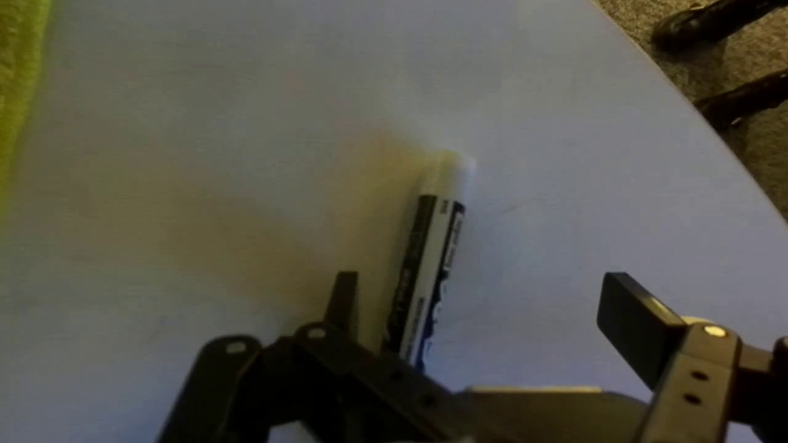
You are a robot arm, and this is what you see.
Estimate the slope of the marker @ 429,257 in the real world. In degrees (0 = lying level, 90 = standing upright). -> 2 degrees
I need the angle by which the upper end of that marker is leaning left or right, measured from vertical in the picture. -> right by 14 degrees
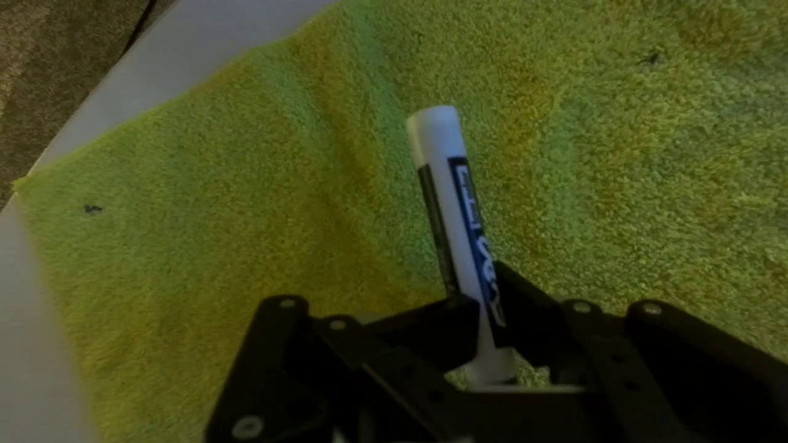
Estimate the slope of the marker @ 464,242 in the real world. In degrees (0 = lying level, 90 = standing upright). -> 2 degrees
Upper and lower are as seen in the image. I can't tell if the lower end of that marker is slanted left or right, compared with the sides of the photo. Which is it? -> right
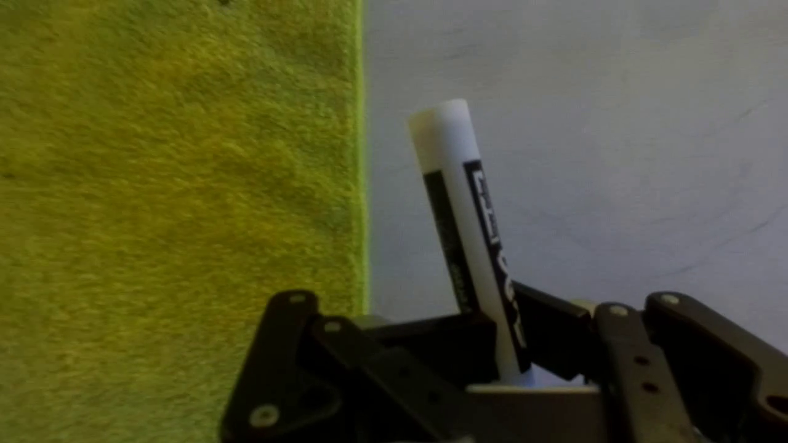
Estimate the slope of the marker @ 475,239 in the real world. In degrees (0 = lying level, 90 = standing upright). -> 2 degrees
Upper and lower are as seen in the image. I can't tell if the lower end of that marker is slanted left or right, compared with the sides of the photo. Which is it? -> right
